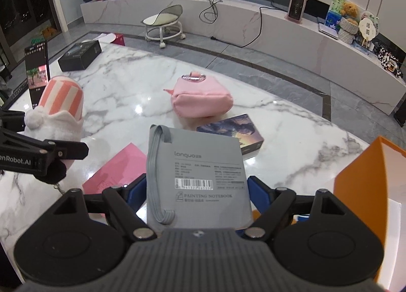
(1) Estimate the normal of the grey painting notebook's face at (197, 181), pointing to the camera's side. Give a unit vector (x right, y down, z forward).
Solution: x=0.38, y=-0.47, z=-0.80
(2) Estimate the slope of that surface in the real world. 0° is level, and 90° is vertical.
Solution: 21°
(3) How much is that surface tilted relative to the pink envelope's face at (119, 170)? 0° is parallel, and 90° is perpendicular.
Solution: 24°
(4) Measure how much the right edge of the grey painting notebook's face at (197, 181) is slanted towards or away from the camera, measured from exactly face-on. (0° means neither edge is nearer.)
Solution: away by 22°
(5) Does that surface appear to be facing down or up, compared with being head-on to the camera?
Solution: up
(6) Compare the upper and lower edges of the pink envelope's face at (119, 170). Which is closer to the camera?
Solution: lower
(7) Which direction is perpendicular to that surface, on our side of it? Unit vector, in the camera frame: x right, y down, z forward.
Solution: x=-0.03, y=-0.57, z=-0.82
